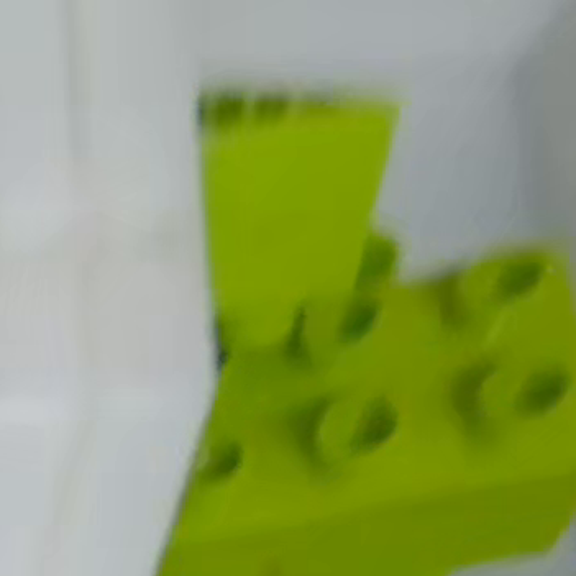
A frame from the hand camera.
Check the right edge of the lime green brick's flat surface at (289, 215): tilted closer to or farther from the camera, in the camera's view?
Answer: farther
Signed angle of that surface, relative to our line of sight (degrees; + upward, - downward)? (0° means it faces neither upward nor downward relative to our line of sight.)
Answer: -12
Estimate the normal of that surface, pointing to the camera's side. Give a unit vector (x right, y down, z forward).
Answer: [0.48, 0.22, -0.85]
